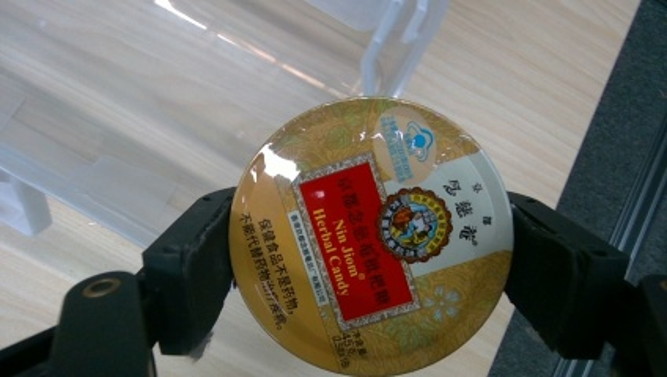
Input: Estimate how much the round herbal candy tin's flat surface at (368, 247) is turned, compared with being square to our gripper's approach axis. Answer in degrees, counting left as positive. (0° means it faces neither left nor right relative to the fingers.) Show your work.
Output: Normal (right, down, forward): (0.01, 0.00, -1.00)
Fingers: (-0.01, -0.31, 0.95)
Result: 0
